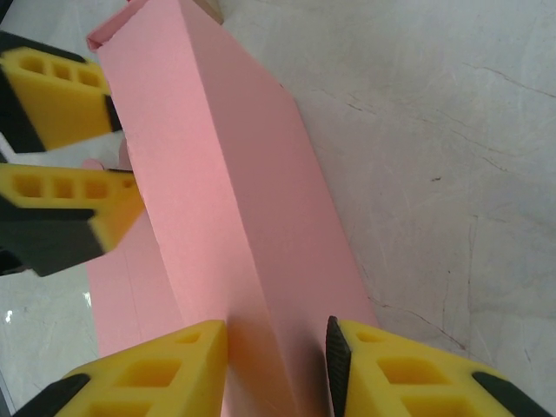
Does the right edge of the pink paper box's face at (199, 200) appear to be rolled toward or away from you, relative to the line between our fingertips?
toward
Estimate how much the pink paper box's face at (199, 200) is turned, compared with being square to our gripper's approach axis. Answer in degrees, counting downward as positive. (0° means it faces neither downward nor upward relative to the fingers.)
-28
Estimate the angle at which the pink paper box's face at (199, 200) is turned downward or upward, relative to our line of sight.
3° up
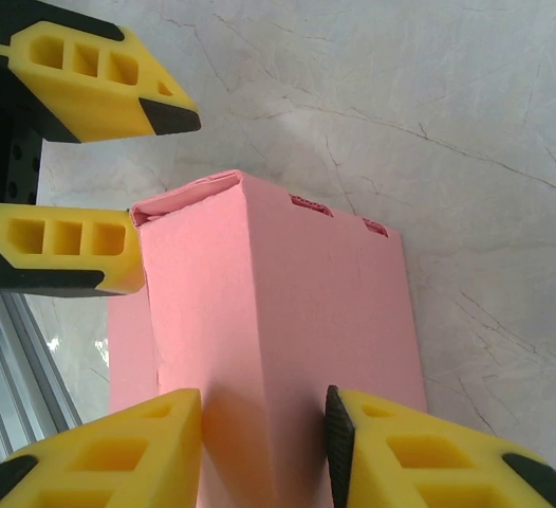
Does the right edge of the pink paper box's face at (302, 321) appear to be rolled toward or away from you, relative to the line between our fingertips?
away
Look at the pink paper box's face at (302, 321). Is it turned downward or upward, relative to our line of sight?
up
